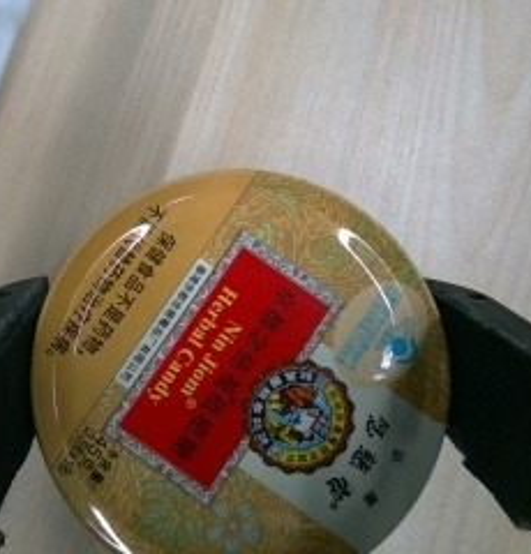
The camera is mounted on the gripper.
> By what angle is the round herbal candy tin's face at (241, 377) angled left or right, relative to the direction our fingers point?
0°
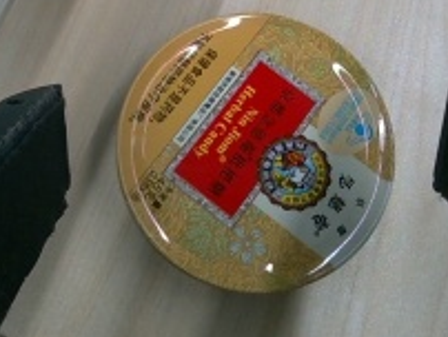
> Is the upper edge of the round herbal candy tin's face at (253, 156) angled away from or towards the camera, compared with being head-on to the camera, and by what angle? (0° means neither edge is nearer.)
away by 6°
